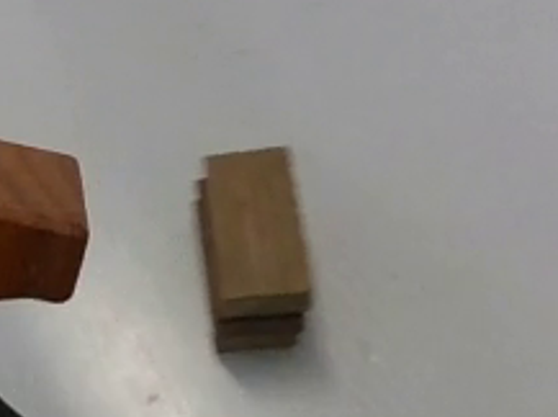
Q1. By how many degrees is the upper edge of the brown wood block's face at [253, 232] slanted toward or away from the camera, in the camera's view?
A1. 29° away from the camera

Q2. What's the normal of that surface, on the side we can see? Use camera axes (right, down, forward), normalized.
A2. [-0.01, -0.50, -0.86]

